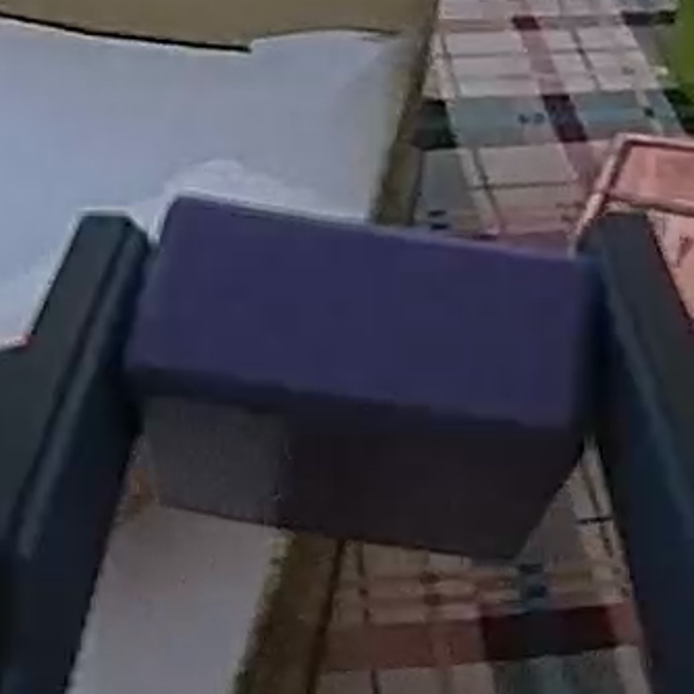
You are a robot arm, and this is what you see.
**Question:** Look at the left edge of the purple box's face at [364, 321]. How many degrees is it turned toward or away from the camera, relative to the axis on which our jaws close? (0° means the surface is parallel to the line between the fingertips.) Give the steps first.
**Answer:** Normal (right, down, forward): x=0.02, y=-0.44, z=-0.90
Line between the fingertips: x=1.00, y=0.00, z=0.00
Result: toward by 1°

